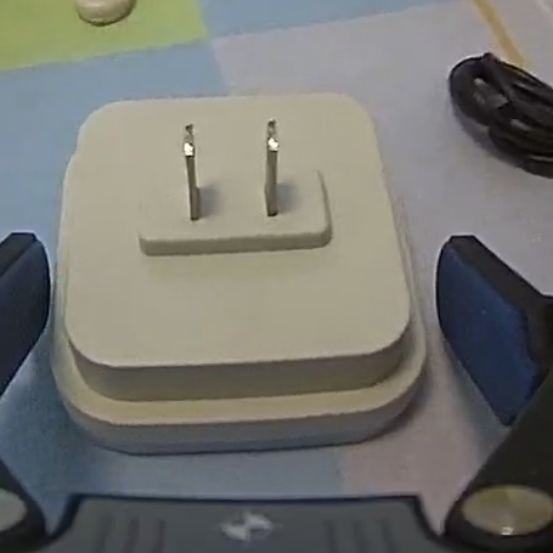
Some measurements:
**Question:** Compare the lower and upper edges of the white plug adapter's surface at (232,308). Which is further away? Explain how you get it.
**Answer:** Normal (right, down, forward): [0.03, -0.49, -0.87]
Result: the upper edge

